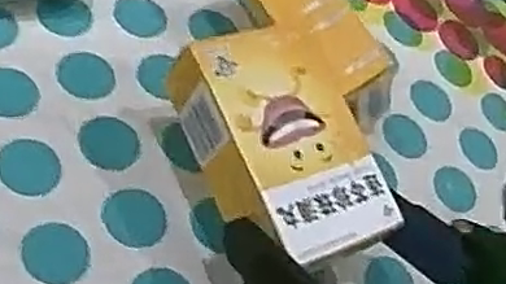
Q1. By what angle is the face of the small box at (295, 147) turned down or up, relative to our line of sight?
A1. 30° up

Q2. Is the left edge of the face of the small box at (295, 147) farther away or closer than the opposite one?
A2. closer

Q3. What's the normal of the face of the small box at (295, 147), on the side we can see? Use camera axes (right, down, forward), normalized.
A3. x=0.40, y=-0.46, z=-0.79

